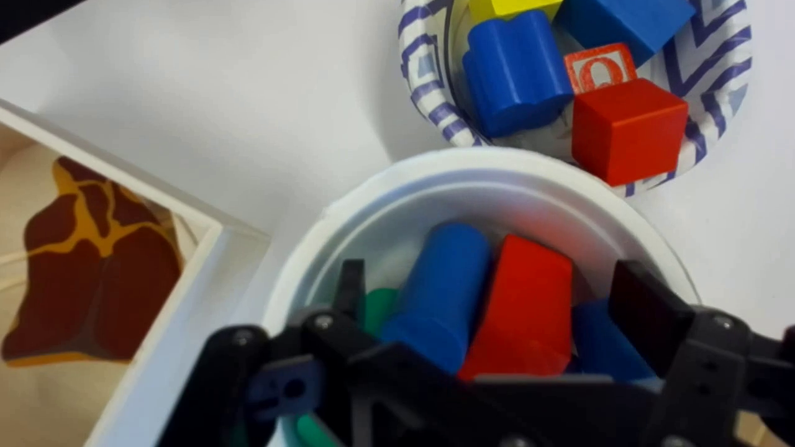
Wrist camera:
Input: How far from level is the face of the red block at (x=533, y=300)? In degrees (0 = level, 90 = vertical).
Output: 36 deg
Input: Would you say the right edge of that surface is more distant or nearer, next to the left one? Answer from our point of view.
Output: More distant
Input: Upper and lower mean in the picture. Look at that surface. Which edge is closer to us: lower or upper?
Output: Lower
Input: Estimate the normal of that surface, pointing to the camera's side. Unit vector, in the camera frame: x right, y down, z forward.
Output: [0.22, -0.66, -0.72]
